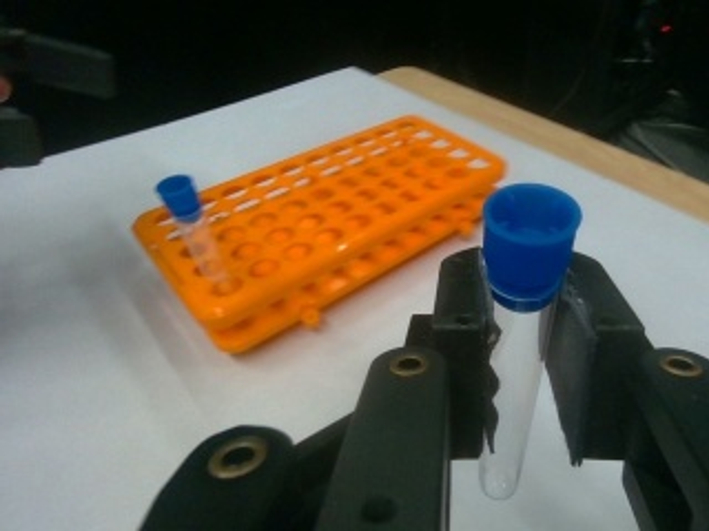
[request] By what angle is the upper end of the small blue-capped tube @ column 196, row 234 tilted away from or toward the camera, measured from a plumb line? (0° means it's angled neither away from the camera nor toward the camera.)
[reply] toward by 6 degrees
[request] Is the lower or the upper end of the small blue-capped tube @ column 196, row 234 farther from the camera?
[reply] lower
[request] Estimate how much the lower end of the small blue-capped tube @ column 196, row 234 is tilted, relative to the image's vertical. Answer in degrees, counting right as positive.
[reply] 23
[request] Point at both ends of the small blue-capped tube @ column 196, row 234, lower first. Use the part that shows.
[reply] column 220, row 289 and column 172, row 176
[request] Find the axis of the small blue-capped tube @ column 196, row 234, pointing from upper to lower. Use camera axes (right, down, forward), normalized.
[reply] [0.08, 0.69, 0.72]
